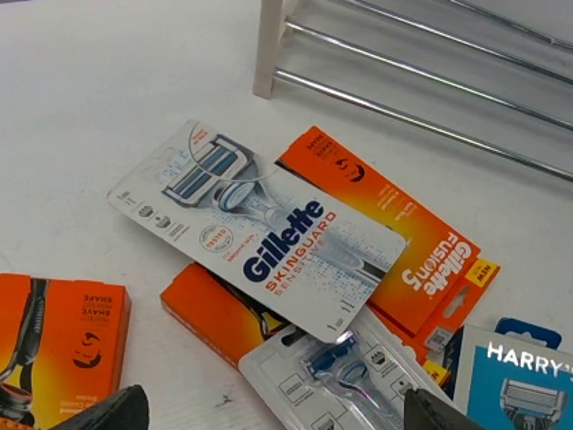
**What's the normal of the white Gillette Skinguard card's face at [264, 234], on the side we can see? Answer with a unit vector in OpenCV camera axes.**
x=0.04, y=-0.62, z=-0.78

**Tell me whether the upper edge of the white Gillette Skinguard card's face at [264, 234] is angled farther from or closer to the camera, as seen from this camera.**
farther

